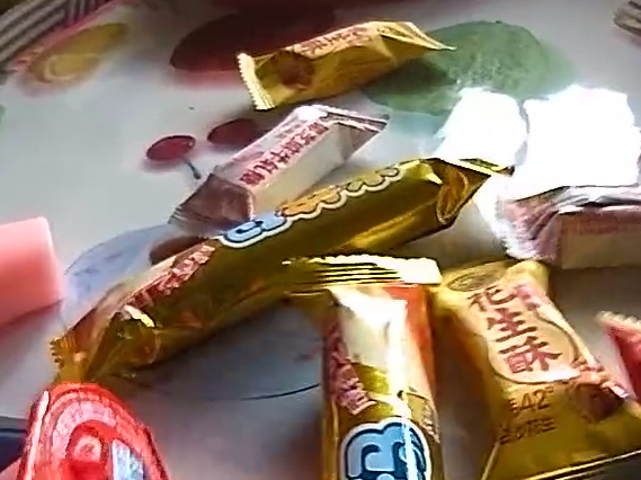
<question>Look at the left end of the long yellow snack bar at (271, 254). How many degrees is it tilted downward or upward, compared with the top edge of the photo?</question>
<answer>25 degrees downward</answer>
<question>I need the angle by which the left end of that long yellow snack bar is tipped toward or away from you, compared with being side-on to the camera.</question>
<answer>11 degrees toward me</answer>
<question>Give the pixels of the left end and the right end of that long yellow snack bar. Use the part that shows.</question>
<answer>(55, 365) and (494, 157)</answer>
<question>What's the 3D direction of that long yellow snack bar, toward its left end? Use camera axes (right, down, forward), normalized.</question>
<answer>x=-0.88, y=0.41, z=-0.24</answer>
